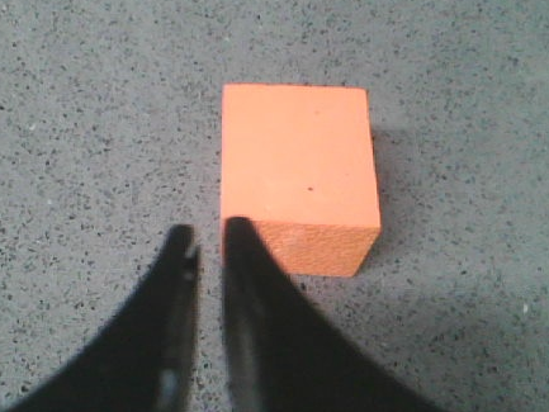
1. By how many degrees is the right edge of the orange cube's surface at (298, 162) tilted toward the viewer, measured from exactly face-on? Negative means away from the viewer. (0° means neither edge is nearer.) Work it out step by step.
Normal (right, down, forward): (0.08, -0.41, -0.91)
Result: -8
